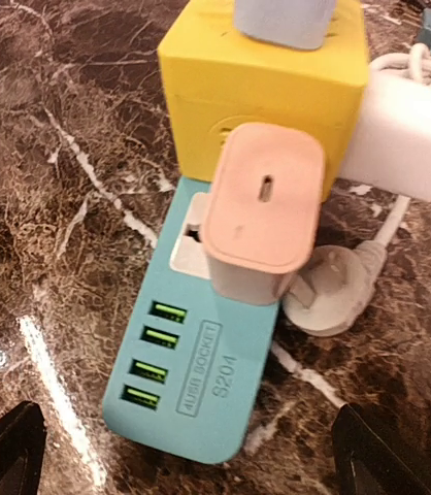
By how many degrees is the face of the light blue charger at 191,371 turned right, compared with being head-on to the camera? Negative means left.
-5
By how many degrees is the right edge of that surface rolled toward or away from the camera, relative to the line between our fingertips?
5° toward the camera
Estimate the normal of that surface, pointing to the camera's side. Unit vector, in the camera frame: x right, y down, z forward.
(-0.03, -0.40, -0.92)
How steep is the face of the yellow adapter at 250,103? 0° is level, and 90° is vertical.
87°
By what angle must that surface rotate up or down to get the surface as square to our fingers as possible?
Turn it 39° up
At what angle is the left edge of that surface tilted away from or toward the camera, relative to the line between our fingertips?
19° away from the camera
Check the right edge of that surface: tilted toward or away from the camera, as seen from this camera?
Toward the camera
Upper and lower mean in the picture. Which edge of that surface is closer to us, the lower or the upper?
The upper edge
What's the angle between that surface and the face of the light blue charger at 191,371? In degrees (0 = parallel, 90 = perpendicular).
87°
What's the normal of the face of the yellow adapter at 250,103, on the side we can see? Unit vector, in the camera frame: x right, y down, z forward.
(-0.28, 0.86, -0.43)
